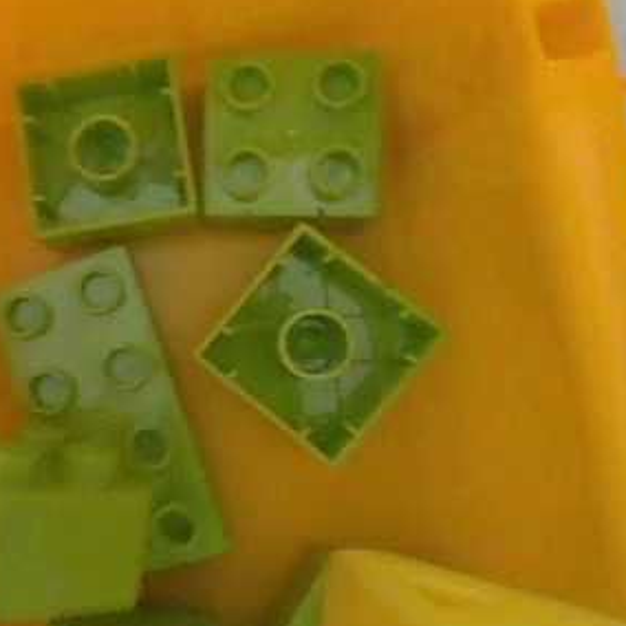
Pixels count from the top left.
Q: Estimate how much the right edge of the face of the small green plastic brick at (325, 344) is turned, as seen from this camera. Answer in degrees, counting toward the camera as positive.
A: -5
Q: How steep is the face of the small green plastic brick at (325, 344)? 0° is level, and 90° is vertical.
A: 1°
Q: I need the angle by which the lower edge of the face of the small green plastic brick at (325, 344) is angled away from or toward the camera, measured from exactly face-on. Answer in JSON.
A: {"direction": "toward", "degrees": 1}
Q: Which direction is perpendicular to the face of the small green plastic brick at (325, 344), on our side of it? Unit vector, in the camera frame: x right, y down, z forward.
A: (0.08, -0.05, -1.00)
